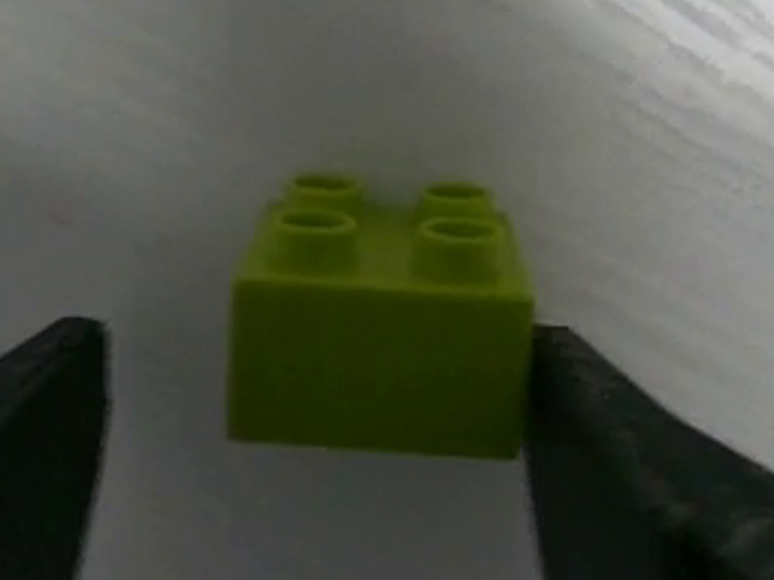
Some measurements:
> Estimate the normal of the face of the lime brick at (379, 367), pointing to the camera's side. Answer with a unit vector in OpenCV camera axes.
x=0.01, y=0.37, z=-0.93
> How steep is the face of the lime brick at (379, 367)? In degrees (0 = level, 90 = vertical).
3 degrees
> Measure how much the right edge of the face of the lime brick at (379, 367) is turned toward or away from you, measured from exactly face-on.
0 degrees
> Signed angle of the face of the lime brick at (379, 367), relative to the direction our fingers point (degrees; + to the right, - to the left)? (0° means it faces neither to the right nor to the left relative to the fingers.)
0
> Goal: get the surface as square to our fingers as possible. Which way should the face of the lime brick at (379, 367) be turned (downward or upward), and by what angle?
Turn it 33 degrees downward
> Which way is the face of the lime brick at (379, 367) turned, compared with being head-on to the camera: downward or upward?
Downward
